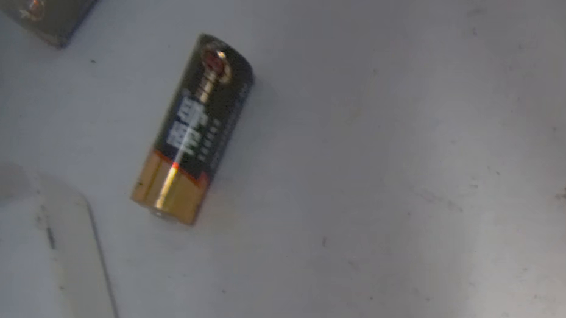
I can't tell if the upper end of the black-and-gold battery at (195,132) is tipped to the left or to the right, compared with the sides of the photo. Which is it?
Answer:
To the right
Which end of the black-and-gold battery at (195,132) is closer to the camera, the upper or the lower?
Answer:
The lower end
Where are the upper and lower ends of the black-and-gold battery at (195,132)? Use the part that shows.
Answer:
(231,47) and (160,215)
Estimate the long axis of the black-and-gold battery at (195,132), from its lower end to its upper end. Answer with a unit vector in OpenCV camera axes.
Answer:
x=0.44, y=-0.87, z=0.21
